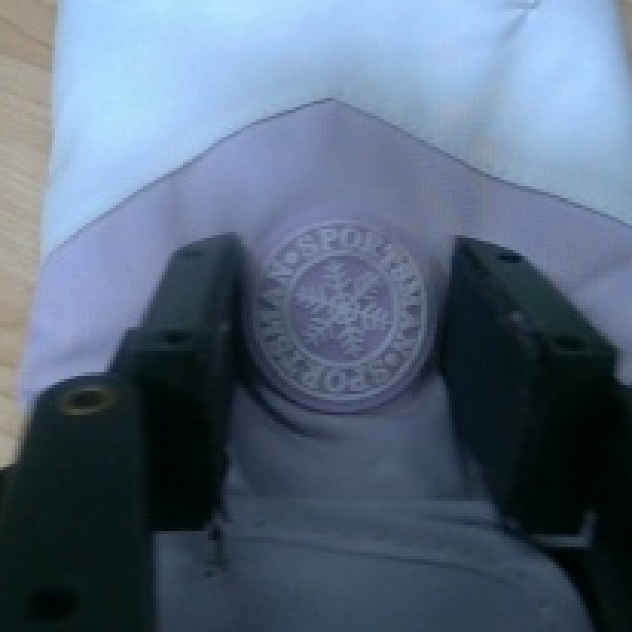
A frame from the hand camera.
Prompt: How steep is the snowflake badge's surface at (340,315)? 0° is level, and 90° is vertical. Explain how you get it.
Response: Normal (right, down, forward): [0.03, -0.07, -1.00]
Up: [-0.03, -0.35, -0.94]
Result: 17°.

